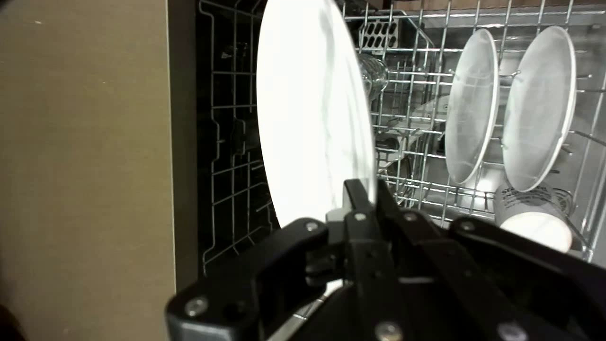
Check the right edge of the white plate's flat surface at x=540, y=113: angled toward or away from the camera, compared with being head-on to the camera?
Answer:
Toward.
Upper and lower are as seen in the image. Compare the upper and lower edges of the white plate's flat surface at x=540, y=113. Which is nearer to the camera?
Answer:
Lower.
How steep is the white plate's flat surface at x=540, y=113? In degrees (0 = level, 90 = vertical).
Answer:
75 degrees.
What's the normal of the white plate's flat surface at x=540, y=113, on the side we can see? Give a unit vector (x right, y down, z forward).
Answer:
(-0.97, -0.12, 0.21)
